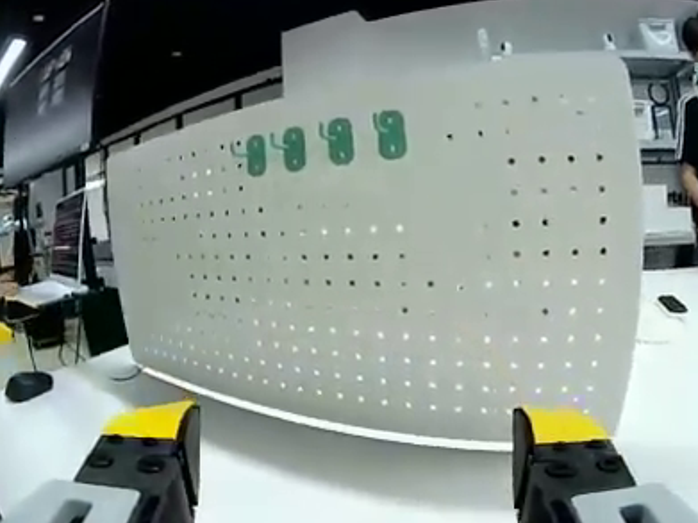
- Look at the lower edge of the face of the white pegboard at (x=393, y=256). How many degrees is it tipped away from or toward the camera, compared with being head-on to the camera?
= 10° away from the camera
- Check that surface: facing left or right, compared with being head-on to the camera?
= left
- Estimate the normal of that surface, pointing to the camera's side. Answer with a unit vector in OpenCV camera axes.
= (-0.42, 0.18, -0.89)
